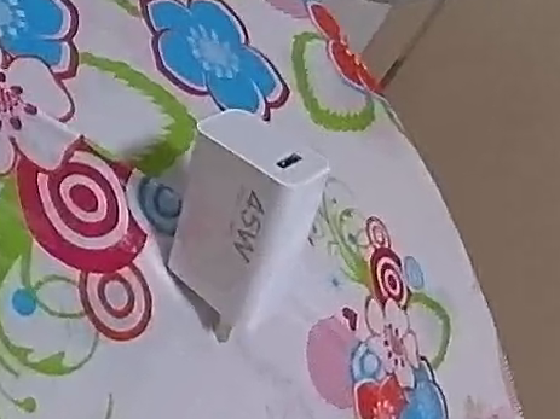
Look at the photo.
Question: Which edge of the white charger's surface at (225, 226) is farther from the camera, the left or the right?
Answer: the left edge

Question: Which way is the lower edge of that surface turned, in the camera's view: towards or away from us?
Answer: away

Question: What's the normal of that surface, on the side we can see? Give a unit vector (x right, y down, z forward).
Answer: [-0.59, 0.29, -0.75]

